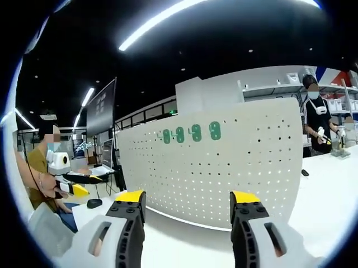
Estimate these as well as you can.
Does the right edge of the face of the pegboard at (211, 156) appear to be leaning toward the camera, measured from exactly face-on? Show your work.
Normal (right, down, forward): [-0.56, 0.04, -0.83]
Result: yep
